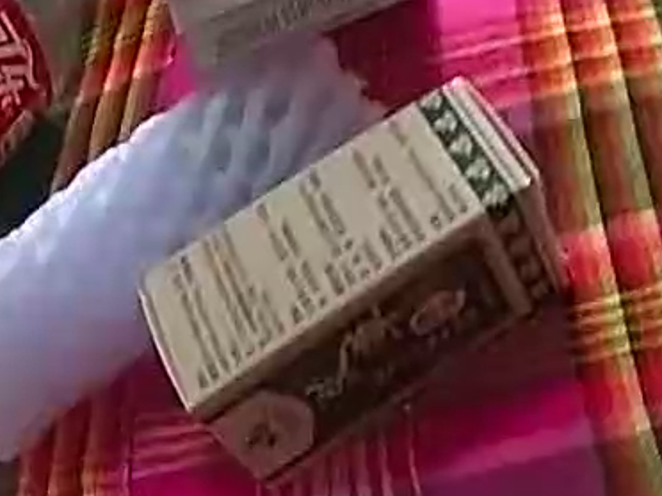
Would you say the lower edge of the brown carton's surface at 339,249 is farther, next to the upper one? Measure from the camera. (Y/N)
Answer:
N
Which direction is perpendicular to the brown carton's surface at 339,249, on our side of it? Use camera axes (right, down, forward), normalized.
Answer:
x=-0.38, y=-0.56, z=-0.74
